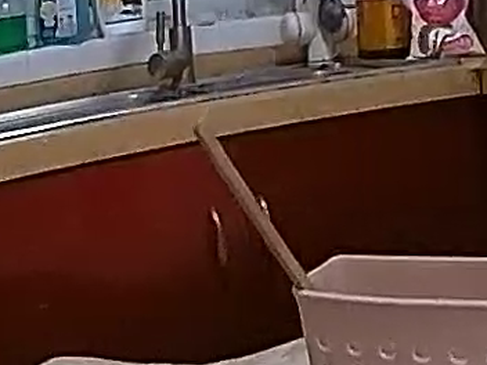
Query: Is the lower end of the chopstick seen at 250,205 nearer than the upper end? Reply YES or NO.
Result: NO
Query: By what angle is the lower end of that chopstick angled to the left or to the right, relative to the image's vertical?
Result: 33 deg to the right
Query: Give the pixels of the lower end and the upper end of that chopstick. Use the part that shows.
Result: 305,287 and 197,122
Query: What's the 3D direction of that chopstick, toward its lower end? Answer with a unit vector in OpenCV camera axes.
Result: [0.55, 0.82, 0.17]
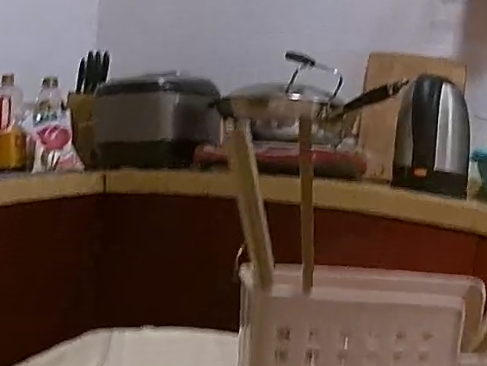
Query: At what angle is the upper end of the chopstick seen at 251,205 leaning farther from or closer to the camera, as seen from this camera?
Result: 28 deg closer to the camera
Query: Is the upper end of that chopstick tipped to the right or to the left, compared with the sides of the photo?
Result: to the left
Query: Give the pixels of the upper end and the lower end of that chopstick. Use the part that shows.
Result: 234,120 and 267,290
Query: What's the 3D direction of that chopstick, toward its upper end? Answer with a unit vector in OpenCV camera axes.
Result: [-0.17, -0.89, -0.41]
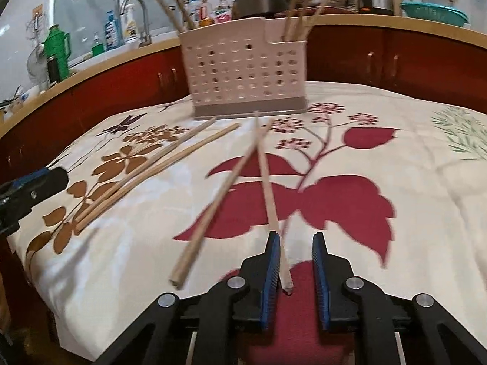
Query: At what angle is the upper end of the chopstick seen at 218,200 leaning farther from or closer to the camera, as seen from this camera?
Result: 49 deg farther from the camera
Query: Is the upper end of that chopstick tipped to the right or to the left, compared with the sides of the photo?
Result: to the right
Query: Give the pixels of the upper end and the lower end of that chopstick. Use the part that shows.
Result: 272,118 and 172,285
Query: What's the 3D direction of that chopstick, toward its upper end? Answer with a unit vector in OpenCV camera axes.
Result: [0.33, -0.60, 0.73]
